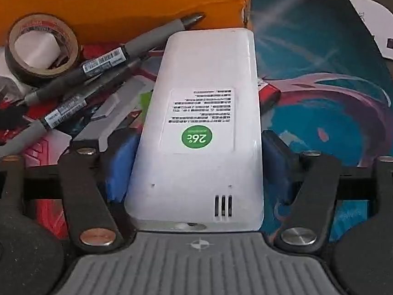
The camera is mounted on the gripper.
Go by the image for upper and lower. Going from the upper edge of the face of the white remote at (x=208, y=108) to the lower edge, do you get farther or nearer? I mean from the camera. nearer
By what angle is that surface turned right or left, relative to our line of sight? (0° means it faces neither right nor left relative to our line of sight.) 6° left
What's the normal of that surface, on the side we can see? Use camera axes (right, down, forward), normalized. (-0.09, -0.66, -0.75)
